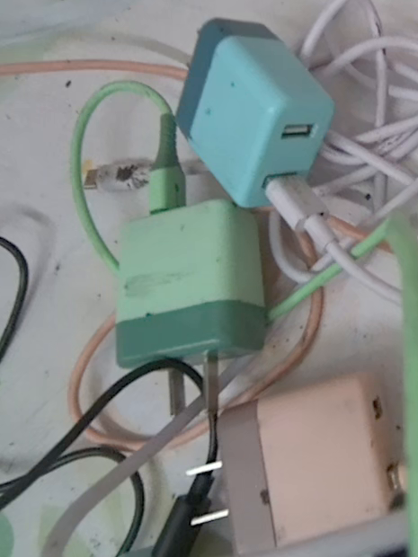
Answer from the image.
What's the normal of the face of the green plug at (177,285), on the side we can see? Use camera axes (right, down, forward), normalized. x=-0.49, y=-0.23, z=-0.84
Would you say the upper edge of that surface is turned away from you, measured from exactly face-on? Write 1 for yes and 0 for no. 1
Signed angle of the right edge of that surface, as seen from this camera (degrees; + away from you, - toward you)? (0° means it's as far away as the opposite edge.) -33
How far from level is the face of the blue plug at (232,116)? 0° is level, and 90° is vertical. 34°
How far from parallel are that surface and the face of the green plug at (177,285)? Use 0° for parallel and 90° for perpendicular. 35°
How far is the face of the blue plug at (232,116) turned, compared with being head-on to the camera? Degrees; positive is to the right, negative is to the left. -47
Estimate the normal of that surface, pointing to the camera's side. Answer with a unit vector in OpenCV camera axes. x=-0.75, y=0.27, z=-0.61
